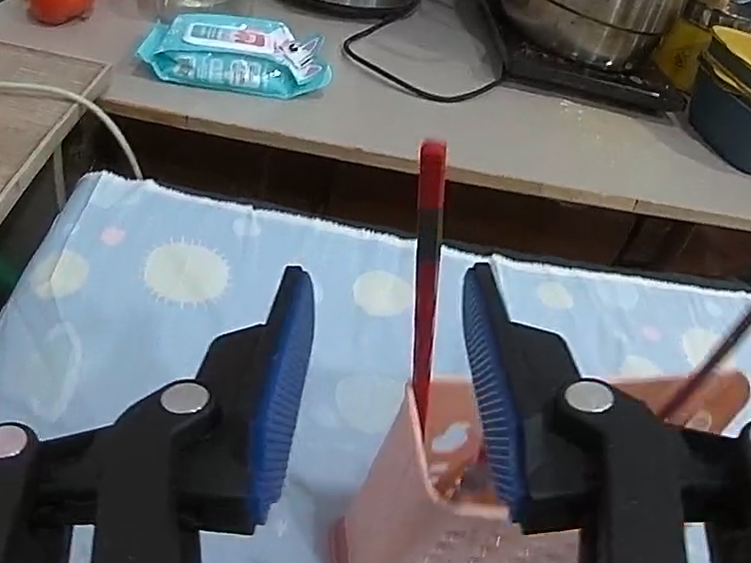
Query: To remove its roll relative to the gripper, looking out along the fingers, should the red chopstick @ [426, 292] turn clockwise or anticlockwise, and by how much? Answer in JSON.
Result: {"turn": "none", "degrees": 0}
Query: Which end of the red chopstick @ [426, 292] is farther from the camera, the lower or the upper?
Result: The lower end
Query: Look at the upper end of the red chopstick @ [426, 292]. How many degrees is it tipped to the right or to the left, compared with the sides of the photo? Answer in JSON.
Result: {"direction": "right", "degrees": 3}
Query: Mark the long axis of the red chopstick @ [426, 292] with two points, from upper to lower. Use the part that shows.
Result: [433, 141] and [417, 443]
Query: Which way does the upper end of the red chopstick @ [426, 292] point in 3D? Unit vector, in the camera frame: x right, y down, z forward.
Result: [0.00, -0.80, -0.60]
